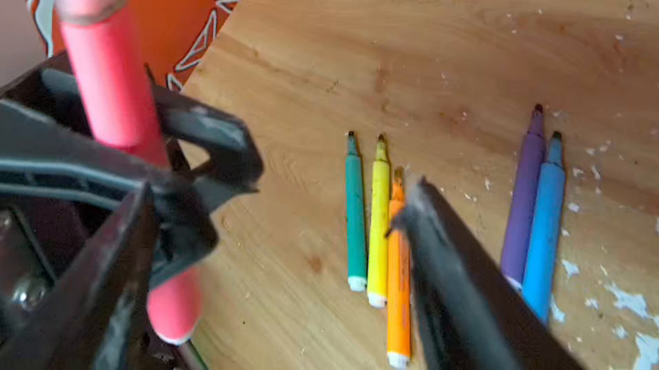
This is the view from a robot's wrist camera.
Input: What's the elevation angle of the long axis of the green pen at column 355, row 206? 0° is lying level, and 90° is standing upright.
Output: 2°
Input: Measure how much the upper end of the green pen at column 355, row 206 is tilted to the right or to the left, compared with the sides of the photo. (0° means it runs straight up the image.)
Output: left by 2°
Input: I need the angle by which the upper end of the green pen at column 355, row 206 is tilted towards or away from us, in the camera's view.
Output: away by 25°
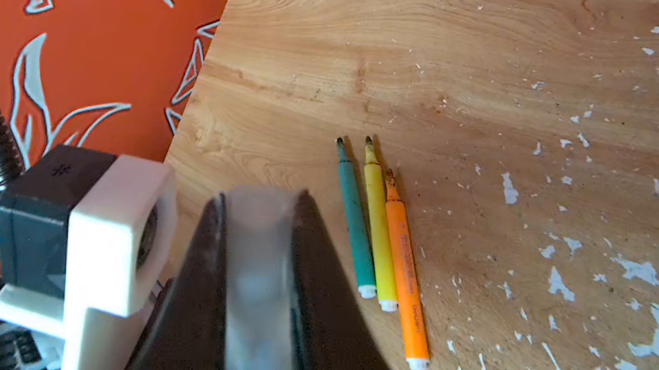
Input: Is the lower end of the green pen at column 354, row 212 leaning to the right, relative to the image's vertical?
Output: yes
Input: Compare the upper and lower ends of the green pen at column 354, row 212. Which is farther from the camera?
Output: upper
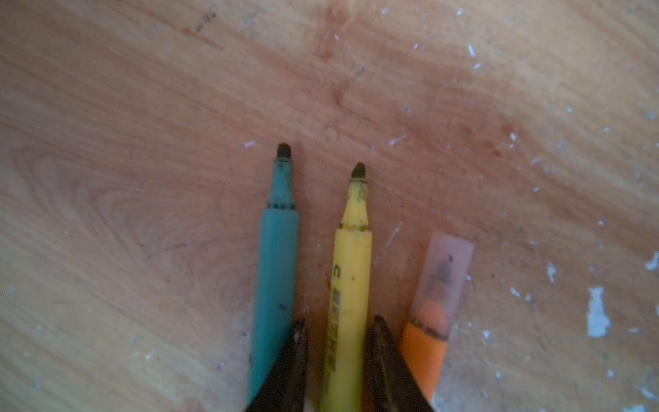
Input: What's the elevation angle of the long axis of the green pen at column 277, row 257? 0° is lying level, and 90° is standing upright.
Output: 1°
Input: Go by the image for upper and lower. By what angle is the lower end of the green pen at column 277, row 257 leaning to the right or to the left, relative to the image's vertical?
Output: left by 5°
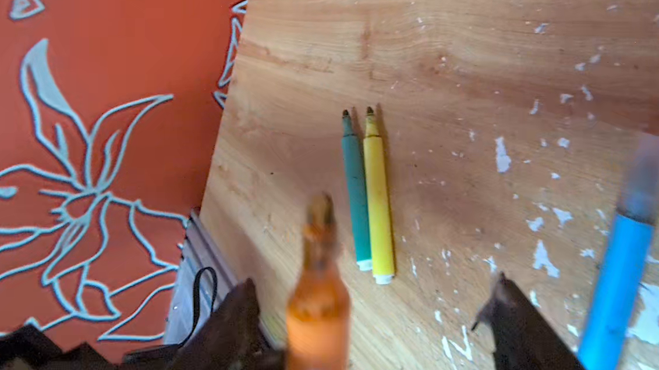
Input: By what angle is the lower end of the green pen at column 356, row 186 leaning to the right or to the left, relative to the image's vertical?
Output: right by 6°
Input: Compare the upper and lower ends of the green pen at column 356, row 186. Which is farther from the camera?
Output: upper
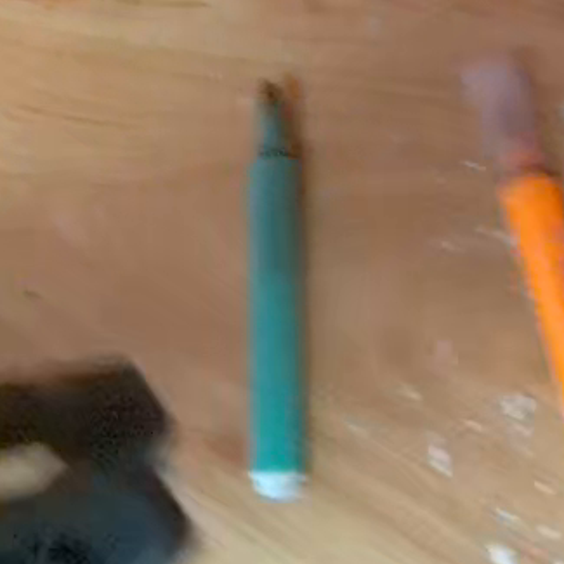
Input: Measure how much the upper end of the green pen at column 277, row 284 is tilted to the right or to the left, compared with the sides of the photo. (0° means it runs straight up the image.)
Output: left by 1°
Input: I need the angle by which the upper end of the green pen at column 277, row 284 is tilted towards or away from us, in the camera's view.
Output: away by 10°
